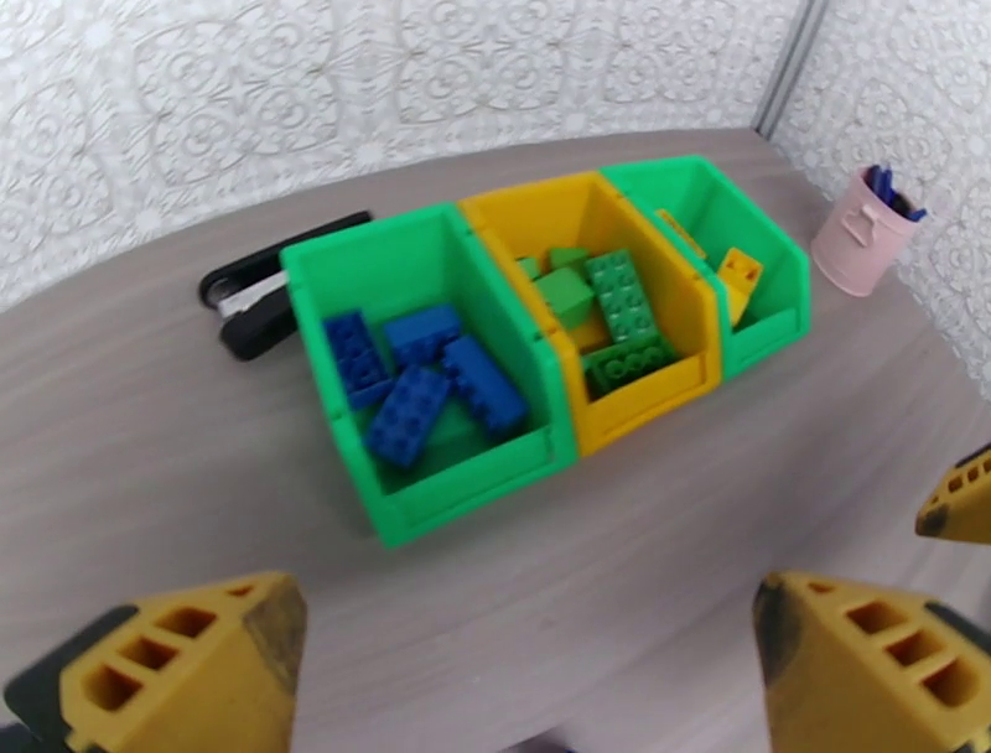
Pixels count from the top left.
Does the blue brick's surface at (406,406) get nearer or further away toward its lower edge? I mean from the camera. Nearer
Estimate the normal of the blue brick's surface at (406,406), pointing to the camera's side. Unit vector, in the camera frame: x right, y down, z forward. [0.11, -0.52, -0.85]
